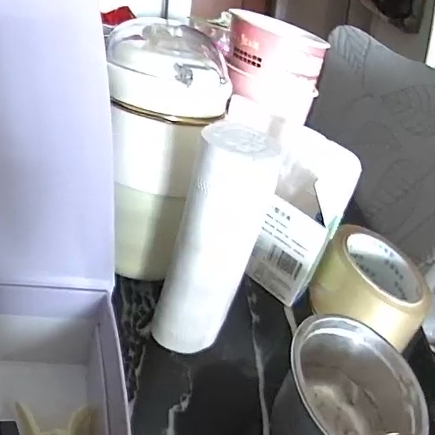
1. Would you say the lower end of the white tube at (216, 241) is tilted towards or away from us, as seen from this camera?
Away from us
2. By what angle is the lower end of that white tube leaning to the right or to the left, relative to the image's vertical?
To the left by 18°
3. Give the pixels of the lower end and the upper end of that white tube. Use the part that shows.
(174, 352) and (248, 127)
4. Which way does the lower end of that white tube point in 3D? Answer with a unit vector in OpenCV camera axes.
x=-0.29, y=0.83, z=0.47
